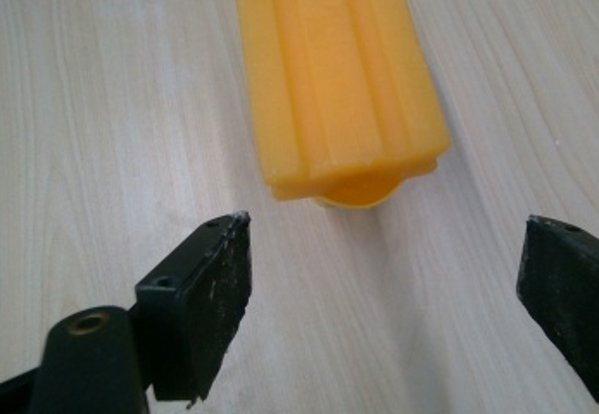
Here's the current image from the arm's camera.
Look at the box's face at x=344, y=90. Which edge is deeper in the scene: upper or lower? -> upper
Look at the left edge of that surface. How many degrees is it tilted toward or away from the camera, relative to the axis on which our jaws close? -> toward by 1 degree
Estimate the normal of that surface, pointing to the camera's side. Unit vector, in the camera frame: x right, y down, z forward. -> (-0.10, -0.25, -0.96)
